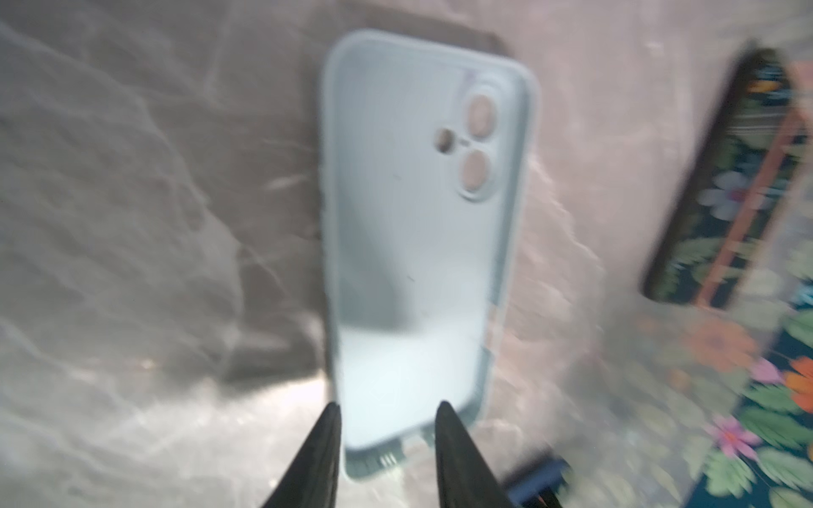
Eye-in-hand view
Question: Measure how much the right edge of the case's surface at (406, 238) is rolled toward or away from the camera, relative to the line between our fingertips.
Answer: 25 deg away.

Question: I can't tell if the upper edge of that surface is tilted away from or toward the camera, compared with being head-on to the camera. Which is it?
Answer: Toward.

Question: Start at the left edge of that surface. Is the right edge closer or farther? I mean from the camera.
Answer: Farther.

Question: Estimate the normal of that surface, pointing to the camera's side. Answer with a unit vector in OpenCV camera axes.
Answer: (0.48, 0.29, -0.83)

